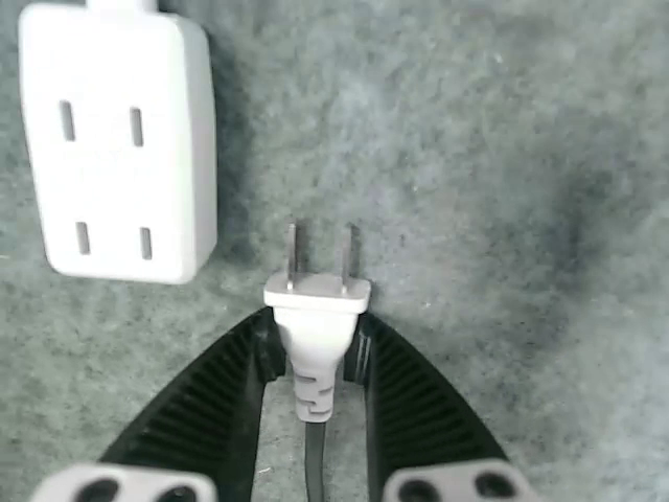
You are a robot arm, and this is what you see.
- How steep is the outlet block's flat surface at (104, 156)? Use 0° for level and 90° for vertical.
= 3 degrees
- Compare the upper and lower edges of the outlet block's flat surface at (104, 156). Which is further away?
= lower
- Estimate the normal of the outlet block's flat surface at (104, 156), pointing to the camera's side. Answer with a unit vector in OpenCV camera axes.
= (0.05, 0.42, -0.90)
